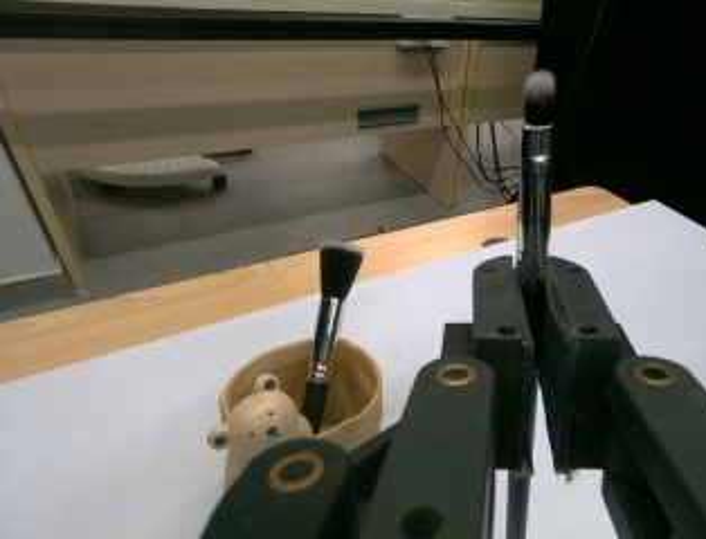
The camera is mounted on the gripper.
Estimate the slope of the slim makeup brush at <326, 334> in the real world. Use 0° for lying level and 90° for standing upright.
49 degrees
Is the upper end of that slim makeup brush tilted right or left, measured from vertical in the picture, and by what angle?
right by 11 degrees
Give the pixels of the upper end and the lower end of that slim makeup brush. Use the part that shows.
<344, 242> and <307, 431>
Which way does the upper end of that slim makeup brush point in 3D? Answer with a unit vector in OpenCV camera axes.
x=0.18, y=-0.98, z=0.07
